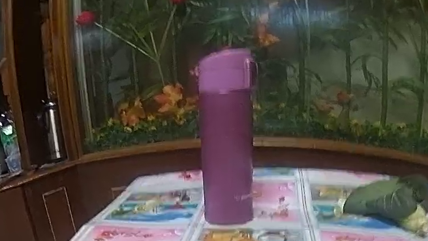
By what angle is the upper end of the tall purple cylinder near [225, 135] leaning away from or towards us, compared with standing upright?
2 deg towards us.

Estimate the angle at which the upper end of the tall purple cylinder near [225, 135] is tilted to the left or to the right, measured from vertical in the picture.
1 deg to the left.

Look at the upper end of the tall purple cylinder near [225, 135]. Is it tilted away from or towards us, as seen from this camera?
Towards us.

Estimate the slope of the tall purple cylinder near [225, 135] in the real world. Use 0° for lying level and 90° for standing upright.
88 deg.

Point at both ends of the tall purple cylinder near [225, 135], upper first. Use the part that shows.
[224, 49] and [227, 224]

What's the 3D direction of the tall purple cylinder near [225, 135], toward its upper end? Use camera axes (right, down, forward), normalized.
(-0.04, -0.99, -0.10)

